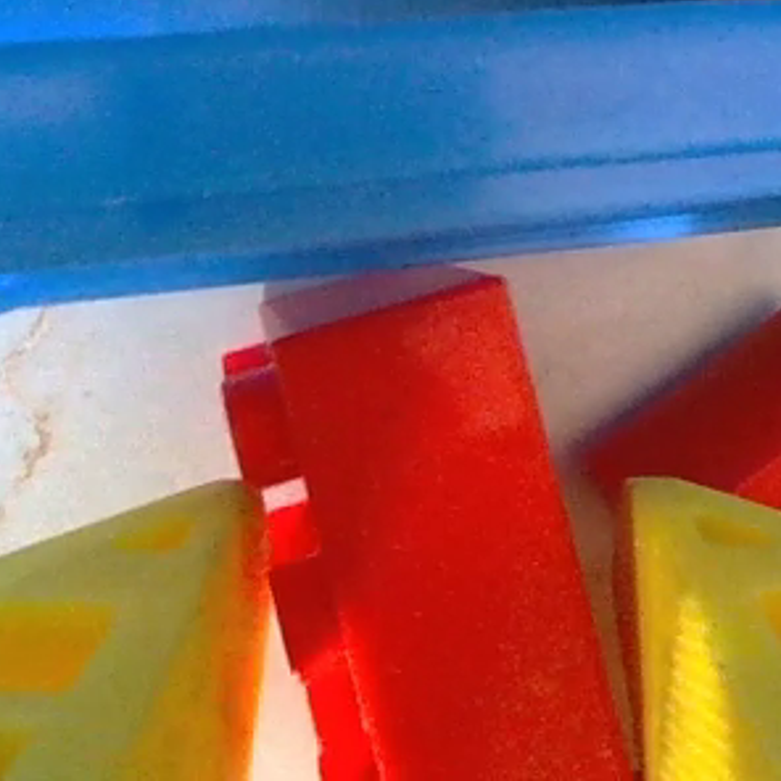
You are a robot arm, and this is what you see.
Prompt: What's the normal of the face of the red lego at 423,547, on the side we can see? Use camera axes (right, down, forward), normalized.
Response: [0.16, 0.11, -0.98]

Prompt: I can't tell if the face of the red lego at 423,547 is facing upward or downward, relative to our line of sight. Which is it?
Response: Down

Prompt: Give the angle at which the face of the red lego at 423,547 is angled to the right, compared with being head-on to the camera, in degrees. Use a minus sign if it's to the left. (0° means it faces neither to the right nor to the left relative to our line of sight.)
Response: 11

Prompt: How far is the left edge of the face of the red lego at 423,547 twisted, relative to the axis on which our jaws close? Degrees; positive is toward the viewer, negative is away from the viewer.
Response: 12

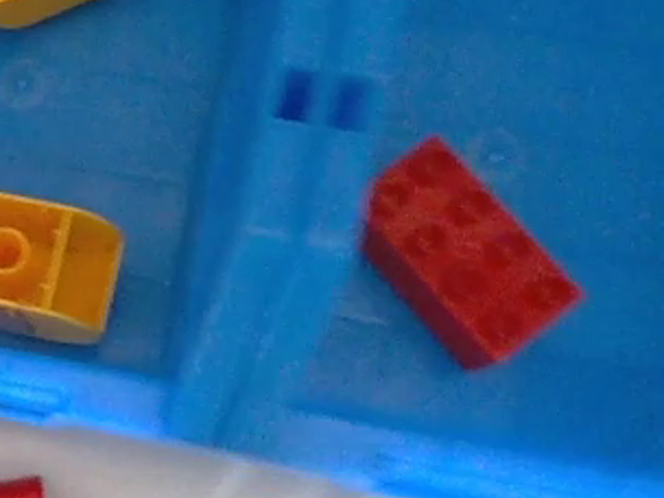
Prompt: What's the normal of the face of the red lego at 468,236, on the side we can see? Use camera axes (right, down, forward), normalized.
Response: [0.31, -0.33, -0.89]

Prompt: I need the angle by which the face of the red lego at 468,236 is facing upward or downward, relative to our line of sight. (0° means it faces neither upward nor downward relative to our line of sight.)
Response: Up by 22°

